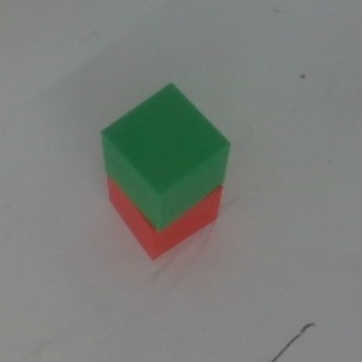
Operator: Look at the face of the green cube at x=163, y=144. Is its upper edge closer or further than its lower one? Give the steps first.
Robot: Normal (right, down, forward): x=-0.01, y=-0.41, z=-0.91
Result: Further
